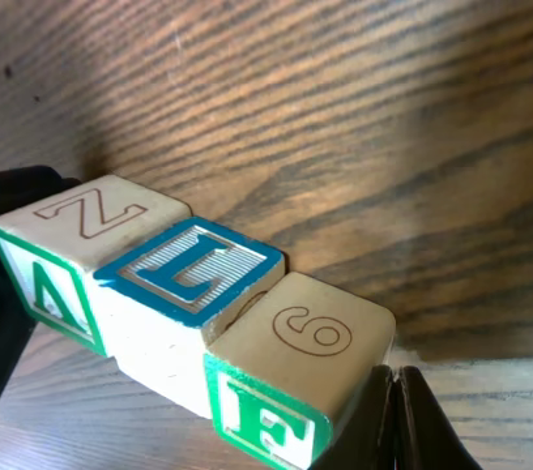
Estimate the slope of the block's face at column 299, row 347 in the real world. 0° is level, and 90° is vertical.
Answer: 88 deg.
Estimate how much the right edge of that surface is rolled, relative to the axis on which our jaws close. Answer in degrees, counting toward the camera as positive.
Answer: -9
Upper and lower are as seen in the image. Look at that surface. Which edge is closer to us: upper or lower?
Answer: The lower edge.
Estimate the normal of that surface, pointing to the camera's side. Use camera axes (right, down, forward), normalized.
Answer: x=-0.02, y=-0.79, z=-0.61
